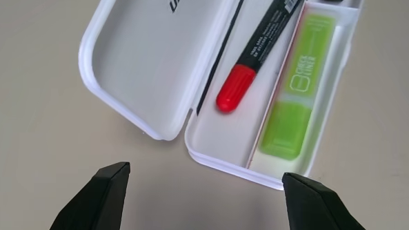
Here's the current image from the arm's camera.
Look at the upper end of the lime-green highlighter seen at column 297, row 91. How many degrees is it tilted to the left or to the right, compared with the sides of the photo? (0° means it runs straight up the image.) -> To the right by 18 degrees.
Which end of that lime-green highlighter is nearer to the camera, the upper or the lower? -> The lower end.
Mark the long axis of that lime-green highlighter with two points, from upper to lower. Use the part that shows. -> column 321, row 14 and column 276, row 156
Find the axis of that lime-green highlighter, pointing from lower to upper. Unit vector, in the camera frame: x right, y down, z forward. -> [0.33, -0.89, 0.32]
